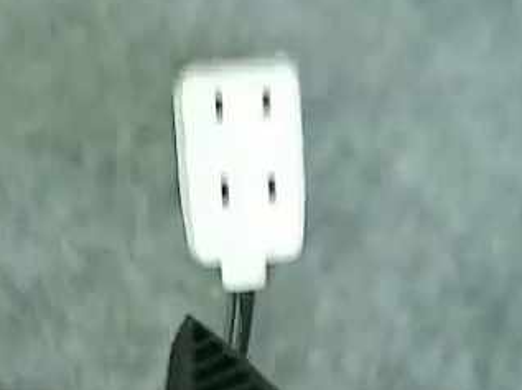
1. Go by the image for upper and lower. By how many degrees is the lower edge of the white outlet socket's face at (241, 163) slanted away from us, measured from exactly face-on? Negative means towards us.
4
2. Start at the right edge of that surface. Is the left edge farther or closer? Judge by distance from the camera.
Closer.
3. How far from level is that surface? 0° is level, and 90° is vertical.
9°.
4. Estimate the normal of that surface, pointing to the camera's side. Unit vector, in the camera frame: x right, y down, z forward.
(0.24, 0.11, -0.96)
